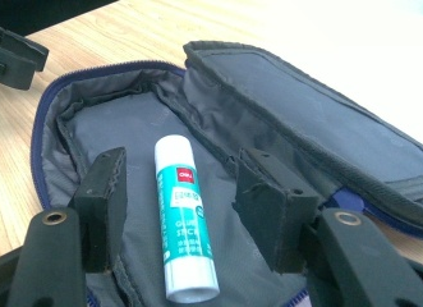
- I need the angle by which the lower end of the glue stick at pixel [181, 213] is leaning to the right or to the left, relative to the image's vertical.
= to the right by 8°
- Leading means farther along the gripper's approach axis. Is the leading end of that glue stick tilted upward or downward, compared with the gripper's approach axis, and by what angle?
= upward by 30°
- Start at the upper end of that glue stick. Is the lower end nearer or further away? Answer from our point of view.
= nearer
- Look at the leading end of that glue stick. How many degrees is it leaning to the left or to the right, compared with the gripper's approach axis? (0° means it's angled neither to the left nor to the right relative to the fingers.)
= to the left by 5°
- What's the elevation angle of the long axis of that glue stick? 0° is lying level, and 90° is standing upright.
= 1°
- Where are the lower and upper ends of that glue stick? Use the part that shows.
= [194, 302] and [171, 135]
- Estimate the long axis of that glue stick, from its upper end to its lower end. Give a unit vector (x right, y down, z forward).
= (0.19, 0.74, -0.64)
